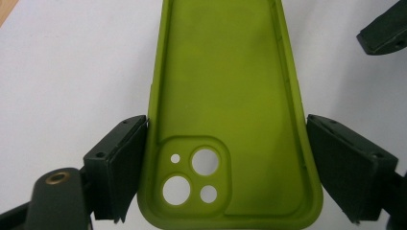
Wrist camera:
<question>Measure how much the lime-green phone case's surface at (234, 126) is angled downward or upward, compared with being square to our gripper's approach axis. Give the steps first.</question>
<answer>Normal (right, down, forward): x=-0.01, y=-0.40, z=-0.92
Fingers: x=0.00, y=-0.30, z=0.95
Result: 41° up.</answer>
